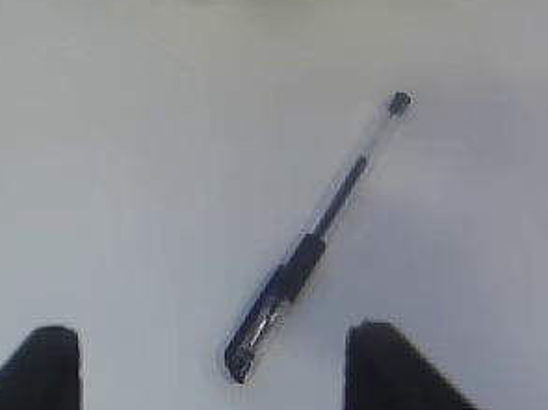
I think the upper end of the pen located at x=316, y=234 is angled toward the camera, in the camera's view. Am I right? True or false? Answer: false
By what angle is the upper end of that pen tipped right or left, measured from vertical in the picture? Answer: right by 32 deg
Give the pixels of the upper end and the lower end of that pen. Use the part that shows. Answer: x=405, y=93 and x=228, y=376
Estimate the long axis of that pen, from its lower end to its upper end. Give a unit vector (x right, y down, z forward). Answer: x=0.49, y=-0.74, z=0.45
